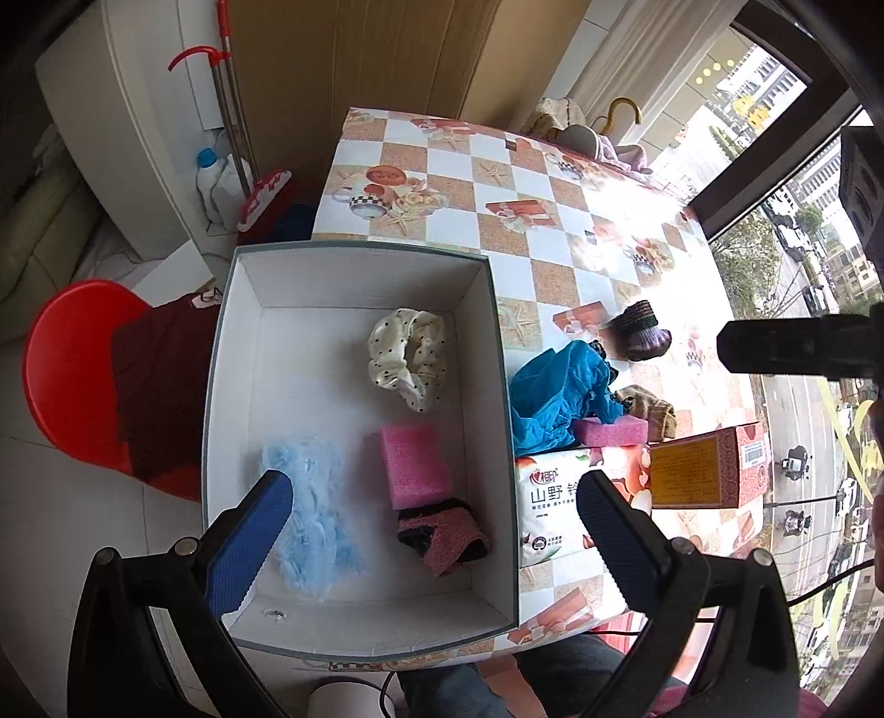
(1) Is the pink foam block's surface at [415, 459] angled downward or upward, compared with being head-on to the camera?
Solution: Upward.
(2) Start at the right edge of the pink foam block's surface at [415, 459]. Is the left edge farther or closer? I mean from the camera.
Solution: Closer.
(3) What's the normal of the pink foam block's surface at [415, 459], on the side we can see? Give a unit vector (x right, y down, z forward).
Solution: [0.24, -0.72, -0.65]
